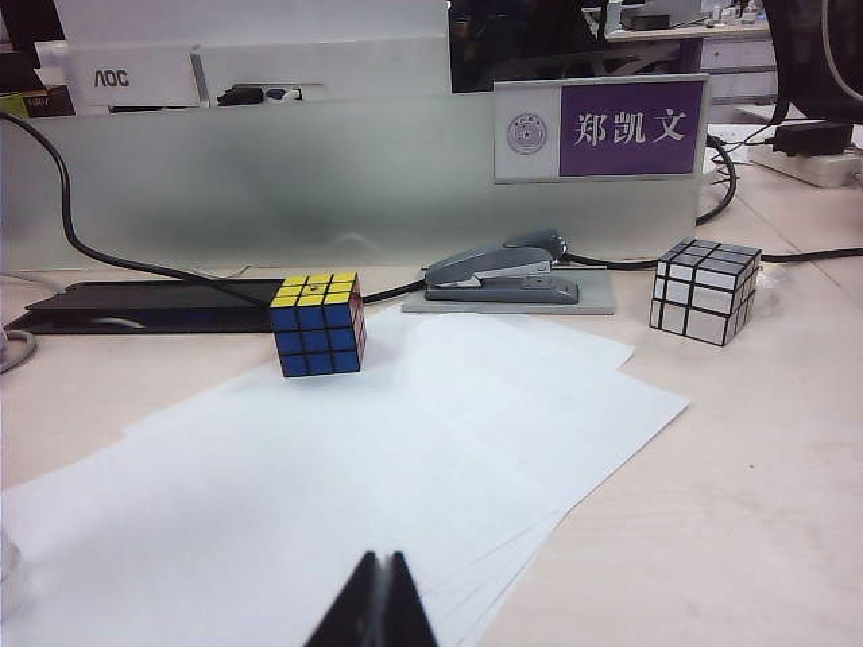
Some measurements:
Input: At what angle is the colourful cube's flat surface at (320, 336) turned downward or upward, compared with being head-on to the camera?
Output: down by 28 degrees
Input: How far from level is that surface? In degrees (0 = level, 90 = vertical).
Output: 89 degrees
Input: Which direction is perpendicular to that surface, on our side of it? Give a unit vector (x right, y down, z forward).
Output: x=0.00, y=0.44, z=-0.90
